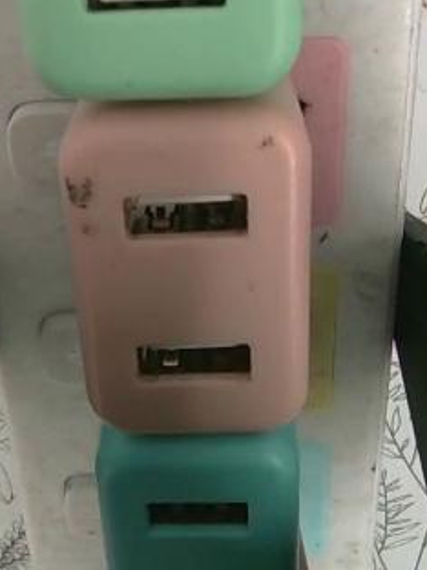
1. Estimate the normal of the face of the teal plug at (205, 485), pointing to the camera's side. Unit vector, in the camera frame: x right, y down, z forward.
(-0.02, 0.47, -0.88)
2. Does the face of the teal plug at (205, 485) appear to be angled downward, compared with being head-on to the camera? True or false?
true
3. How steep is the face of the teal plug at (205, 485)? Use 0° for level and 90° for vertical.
7 degrees
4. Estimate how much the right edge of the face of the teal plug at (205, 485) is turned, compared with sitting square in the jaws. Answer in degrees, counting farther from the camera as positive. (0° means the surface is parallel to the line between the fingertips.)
-2
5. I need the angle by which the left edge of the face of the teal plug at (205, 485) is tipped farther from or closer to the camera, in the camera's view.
2 degrees farther from the camera
